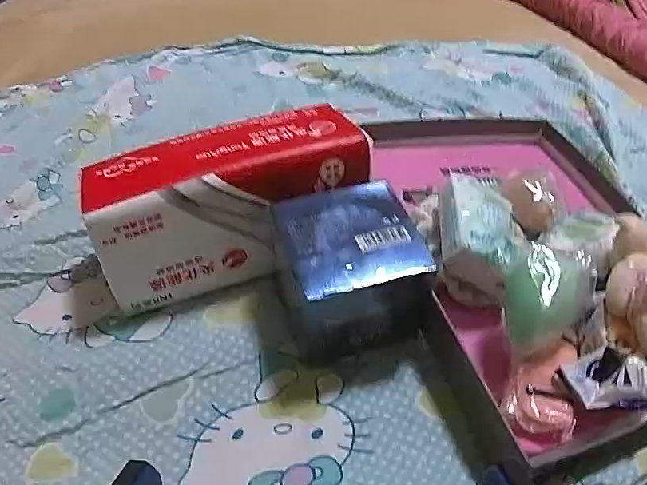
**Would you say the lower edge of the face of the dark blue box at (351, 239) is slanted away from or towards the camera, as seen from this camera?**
Towards

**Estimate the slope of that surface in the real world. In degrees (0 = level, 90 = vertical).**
4 degrees

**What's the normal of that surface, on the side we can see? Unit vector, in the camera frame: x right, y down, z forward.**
[0.03, -0.66, -0.75]

